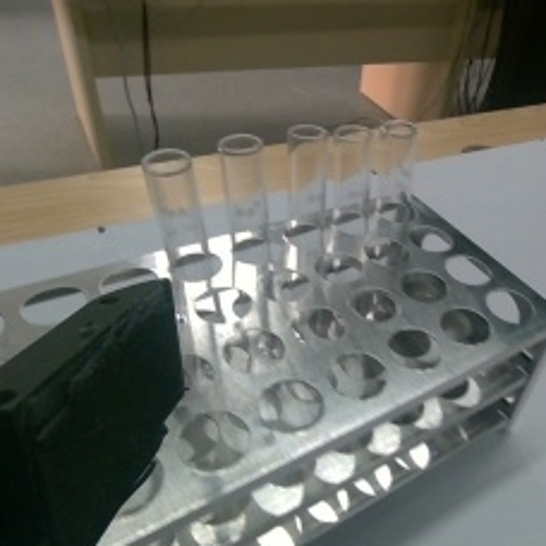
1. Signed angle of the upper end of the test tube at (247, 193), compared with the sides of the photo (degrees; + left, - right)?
4
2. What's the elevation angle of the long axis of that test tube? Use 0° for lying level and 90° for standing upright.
77°
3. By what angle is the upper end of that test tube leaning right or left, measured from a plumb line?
left by 2°
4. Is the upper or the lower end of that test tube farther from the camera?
the lower end
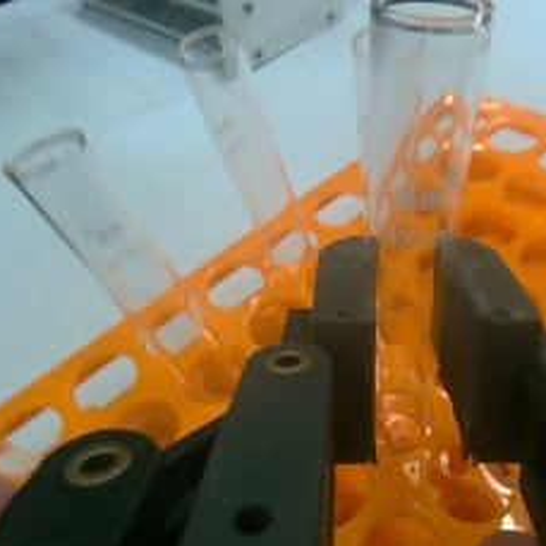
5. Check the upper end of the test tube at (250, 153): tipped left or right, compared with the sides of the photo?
left
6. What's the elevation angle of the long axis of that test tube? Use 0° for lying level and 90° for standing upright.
85°
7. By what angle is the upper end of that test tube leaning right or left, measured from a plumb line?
left by 4°
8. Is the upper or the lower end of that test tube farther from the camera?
the lower end
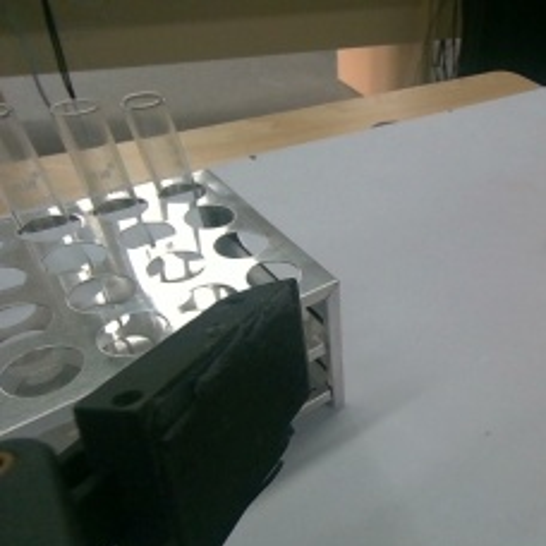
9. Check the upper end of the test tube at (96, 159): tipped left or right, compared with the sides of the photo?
left
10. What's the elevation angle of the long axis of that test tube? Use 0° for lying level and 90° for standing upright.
85°
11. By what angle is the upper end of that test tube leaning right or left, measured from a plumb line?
left by 2°
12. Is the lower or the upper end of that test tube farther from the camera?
the lower end
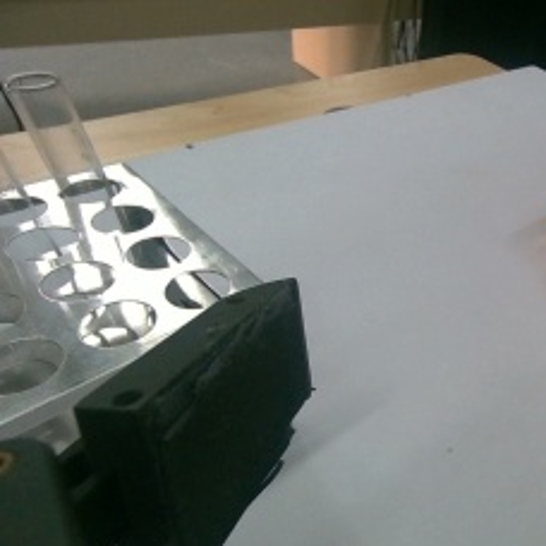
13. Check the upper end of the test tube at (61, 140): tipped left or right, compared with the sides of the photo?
left
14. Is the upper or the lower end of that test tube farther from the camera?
the lower end
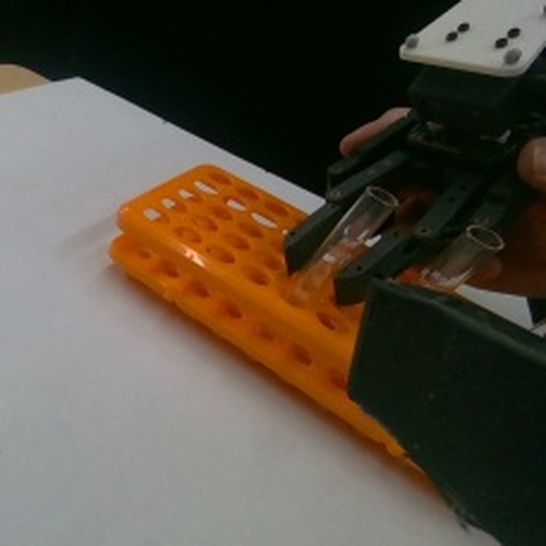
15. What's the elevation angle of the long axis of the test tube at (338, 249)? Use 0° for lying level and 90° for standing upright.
84°
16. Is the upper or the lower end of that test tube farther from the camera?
the lower end
